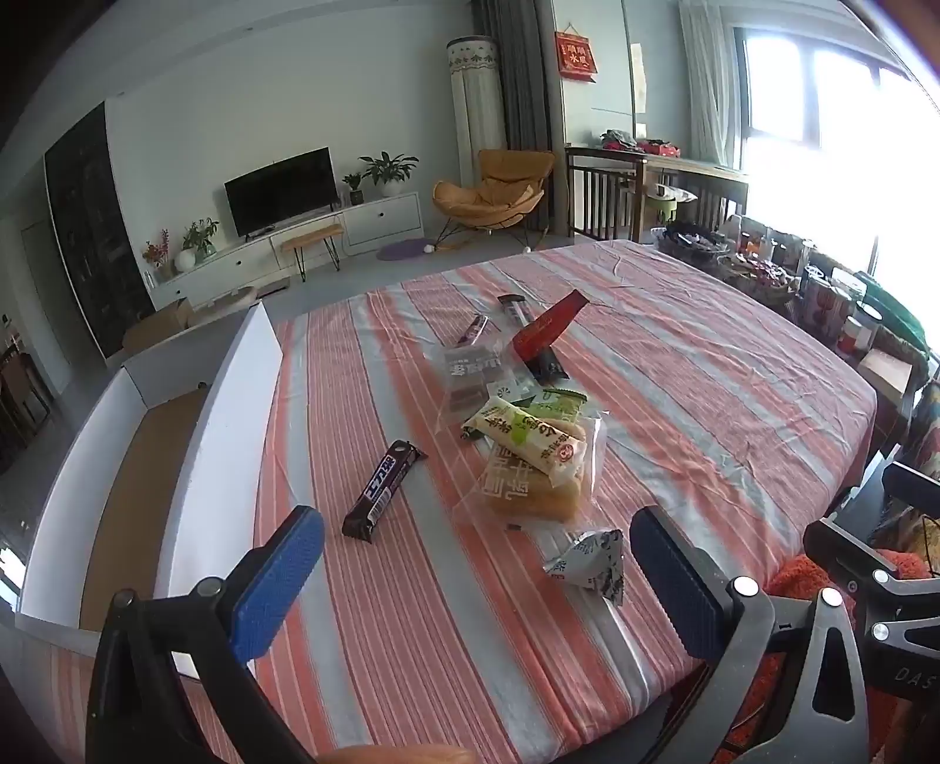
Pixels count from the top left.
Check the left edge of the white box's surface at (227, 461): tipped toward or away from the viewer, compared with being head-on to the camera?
toward
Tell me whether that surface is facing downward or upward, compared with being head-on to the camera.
up
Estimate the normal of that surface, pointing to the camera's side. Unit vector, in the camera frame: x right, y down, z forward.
[0.95, -0.24, 0.19]
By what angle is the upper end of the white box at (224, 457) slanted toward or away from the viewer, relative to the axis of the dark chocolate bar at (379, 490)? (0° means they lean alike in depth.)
away by 33°
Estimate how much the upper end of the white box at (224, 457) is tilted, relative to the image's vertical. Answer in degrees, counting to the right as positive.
14
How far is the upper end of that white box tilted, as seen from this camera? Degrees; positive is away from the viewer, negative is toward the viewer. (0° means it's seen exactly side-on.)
52
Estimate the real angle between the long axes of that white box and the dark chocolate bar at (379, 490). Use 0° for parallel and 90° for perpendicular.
38°
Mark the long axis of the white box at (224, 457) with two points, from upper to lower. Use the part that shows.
(276, 310) and (200, 610)
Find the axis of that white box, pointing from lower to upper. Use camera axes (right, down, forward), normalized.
[-0.29, -0.55, 0.78]
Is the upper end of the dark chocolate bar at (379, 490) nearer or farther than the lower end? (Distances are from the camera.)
farther
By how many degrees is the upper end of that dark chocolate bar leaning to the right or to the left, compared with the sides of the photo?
right by 31°
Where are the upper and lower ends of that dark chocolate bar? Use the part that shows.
(409, 441) and (351, 540)
